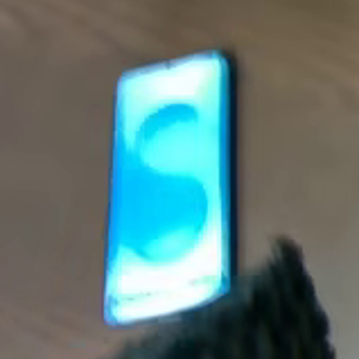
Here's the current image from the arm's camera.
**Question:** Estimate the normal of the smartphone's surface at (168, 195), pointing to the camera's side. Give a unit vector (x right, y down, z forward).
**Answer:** (-0.62, -0.18, -0.76)

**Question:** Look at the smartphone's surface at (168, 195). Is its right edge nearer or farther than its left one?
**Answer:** Nearer.

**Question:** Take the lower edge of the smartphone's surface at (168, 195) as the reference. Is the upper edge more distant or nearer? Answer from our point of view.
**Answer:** More distant.

